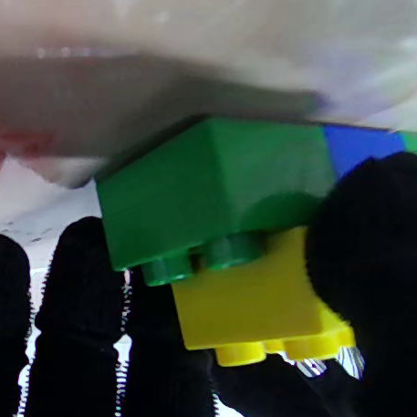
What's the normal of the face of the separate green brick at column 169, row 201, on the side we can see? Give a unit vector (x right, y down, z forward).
[-0.56, -0.05, -0.83]

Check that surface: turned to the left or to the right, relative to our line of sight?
to the left

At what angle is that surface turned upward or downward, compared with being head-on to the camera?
upward by 4 degrees

